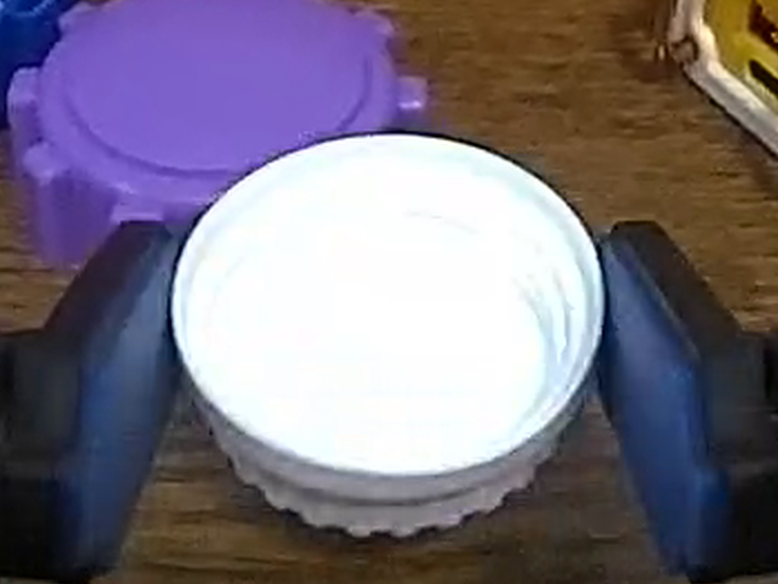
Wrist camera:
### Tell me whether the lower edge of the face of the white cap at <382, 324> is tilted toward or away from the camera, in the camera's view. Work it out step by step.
Normal (right, down, forward): [0.02, -0.53, -0.85]
Result: Toward the camera

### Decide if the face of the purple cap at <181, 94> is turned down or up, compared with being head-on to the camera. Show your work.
Normal (right, down, forward): [0.00, -0.68, -0.73]
Result: Up

